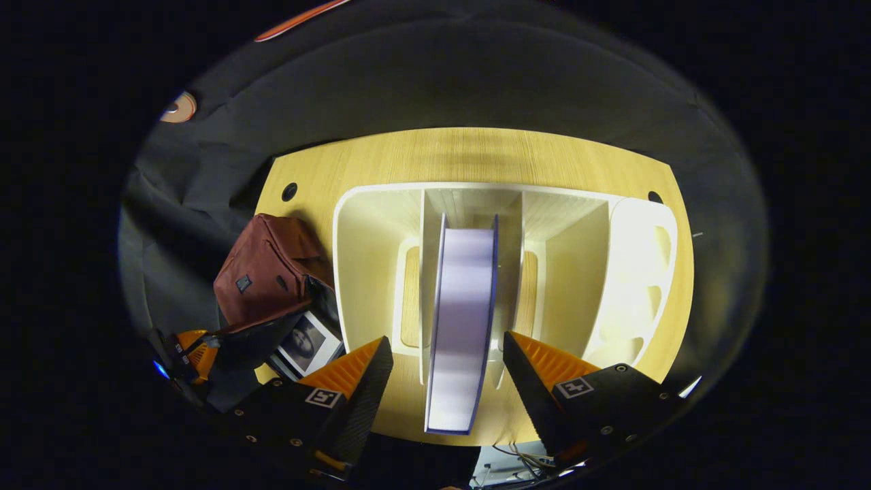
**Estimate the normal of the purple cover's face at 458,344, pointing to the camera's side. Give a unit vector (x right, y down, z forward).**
x=-0.16, y=-0.19, z=-0.97

